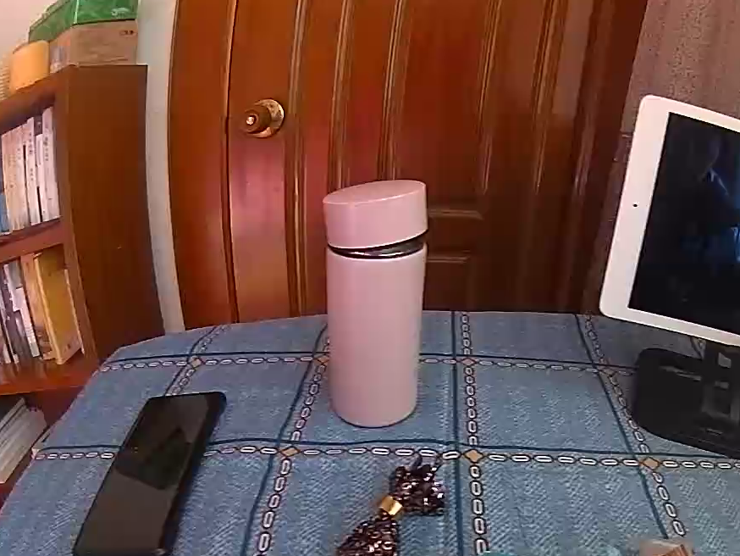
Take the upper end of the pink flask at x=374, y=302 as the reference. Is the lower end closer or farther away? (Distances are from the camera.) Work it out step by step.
Ends: lower x=375, y=426; upper x=380, y=180
Axis, upper to lower (right, down, forward): [0.00, 0.93, 0.36]
Result: Farther away.
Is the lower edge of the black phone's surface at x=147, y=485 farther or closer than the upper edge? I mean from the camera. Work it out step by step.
Normal (right, down, forward): [-0.02, -0.93, -0.36]
Result: Closer.
